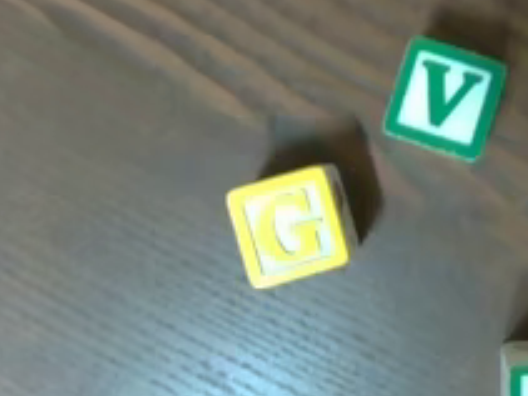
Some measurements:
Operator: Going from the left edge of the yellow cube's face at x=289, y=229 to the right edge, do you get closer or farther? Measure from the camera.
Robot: closer
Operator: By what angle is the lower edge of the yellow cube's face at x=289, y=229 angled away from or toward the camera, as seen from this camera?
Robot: away by 6 deg
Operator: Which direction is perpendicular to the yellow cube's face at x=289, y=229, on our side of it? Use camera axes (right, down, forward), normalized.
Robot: x=-0.20, y=0.06, z=-0.98
